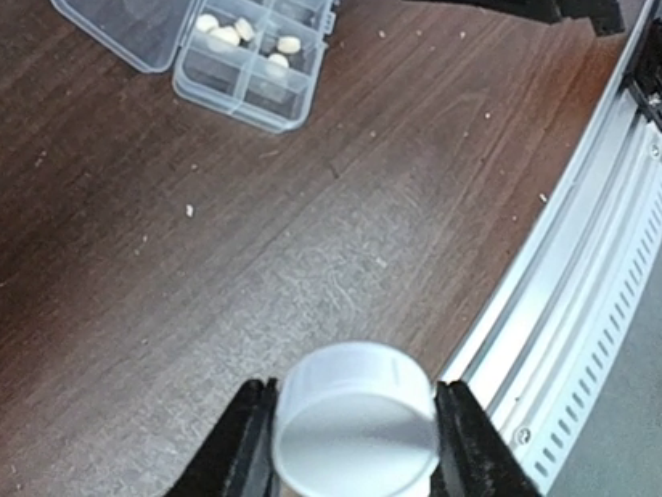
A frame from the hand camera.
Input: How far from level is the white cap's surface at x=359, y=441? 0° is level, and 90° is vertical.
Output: 37 degrees
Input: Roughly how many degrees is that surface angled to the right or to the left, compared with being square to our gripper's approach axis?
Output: Right by 2 degrees
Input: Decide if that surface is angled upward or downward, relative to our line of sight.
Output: Down
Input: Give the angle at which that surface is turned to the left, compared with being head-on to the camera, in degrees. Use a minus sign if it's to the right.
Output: -4
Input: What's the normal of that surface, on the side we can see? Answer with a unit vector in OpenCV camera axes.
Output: (0.00, 0.37, -0.93)
